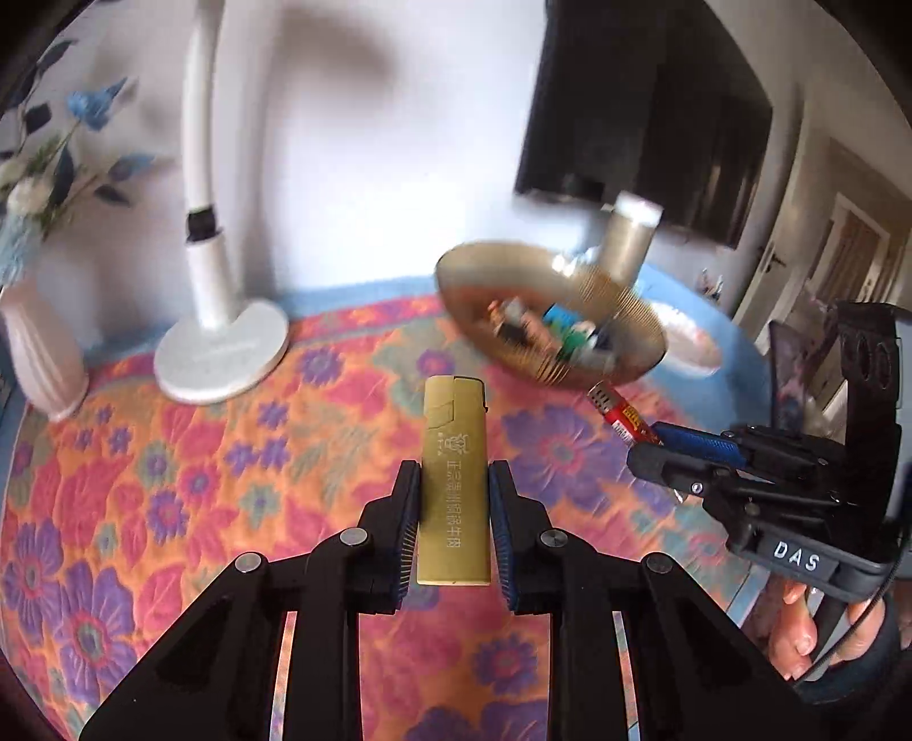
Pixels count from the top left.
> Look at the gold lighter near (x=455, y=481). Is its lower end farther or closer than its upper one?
Closer.
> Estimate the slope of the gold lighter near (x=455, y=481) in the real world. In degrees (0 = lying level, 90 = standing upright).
13 deg.
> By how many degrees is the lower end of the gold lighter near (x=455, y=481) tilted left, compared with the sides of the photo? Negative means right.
0
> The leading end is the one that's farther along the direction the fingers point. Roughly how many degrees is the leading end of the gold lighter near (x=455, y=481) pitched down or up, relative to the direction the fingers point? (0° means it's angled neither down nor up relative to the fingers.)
40 deg up.
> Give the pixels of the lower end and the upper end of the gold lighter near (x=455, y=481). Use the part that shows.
(x=454, y=586) and (x=455, y=375)
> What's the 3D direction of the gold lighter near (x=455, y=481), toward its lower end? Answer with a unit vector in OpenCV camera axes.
[0.00, 0.80, -0.60]
